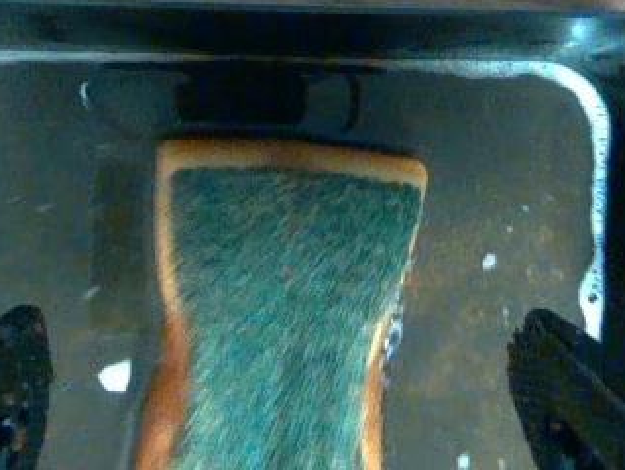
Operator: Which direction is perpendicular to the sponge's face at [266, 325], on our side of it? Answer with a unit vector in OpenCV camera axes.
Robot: (0.11, 0.22, -0.97)
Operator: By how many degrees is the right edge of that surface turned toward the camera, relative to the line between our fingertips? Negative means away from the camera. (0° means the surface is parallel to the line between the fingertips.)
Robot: -4
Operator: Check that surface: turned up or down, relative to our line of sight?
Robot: down
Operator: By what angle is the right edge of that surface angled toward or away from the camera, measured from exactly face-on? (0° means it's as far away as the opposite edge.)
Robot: 3 degrees away
